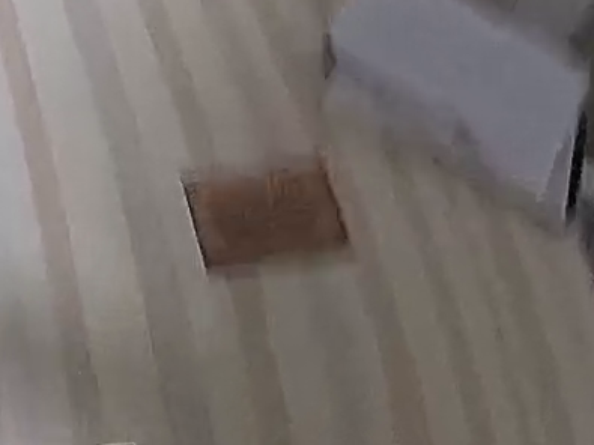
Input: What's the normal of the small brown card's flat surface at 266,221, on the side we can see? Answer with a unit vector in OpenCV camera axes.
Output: (0.29, -0.49, -0.82)
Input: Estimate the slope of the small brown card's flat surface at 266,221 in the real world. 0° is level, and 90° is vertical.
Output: 0°.
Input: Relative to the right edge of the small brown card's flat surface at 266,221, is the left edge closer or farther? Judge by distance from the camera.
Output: Closer.
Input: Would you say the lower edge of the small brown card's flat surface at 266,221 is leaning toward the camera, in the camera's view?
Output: Yes.
